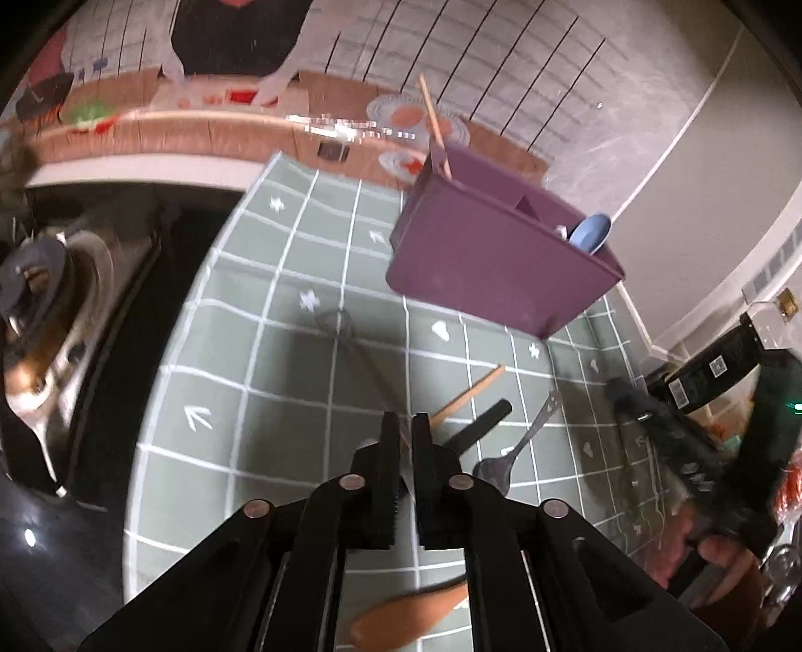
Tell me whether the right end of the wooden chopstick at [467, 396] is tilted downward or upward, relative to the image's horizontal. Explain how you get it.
Ends: right [504, 366]; left [429, 425]
Result: Up

